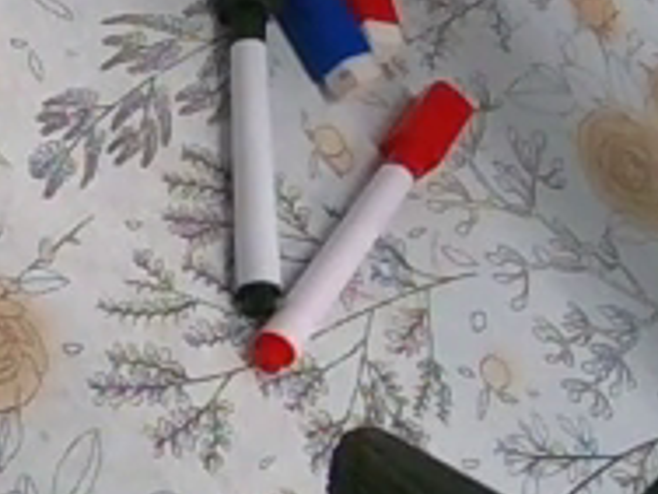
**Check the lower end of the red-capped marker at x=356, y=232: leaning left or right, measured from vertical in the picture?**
left

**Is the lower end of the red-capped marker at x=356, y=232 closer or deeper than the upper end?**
closer

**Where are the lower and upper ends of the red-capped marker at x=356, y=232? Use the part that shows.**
x=260, y=372 and x=456, y=88

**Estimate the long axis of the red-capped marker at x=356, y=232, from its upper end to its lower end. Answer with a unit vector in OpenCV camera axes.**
[-0.41, 0.60, -0.68]

